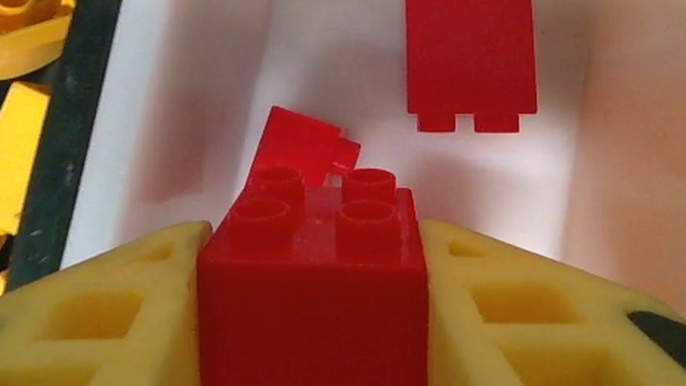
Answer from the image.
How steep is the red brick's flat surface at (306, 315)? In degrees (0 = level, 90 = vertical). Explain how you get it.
Normal (right, down, forward): [0.02, 0.32, -0.95]
Up: [-0.09, 0.08, -0.99]
Result: 15 degrees
